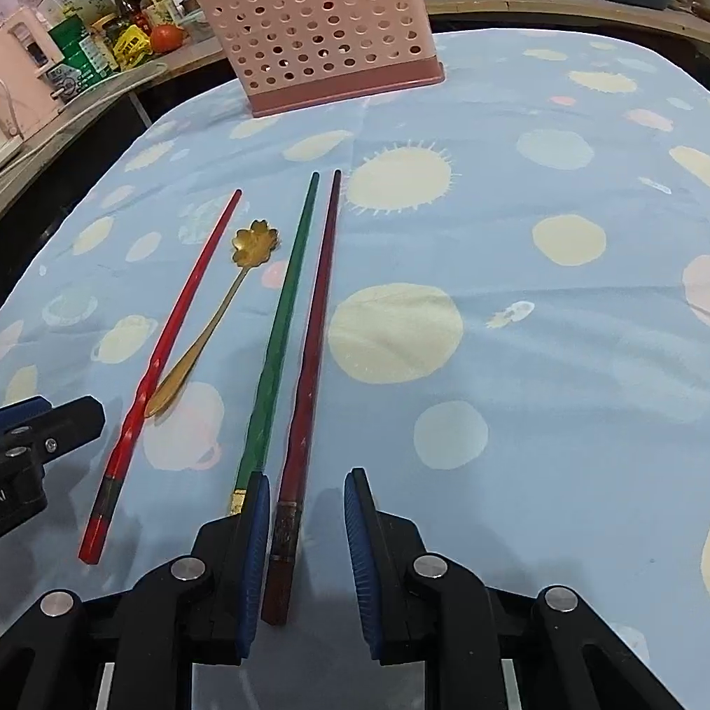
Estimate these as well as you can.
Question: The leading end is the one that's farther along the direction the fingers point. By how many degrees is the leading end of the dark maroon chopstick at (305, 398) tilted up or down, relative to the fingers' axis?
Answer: 43° up

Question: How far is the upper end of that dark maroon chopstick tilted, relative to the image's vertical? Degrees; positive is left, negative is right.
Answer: -8

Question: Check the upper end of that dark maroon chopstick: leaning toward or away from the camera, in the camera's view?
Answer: away

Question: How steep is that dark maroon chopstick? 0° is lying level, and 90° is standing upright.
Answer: 1°

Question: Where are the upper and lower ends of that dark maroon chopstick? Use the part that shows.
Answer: (337, 170) and (273, 625)

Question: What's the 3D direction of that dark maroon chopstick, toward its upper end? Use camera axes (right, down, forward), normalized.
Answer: (0.06, -0.81, 0.59)

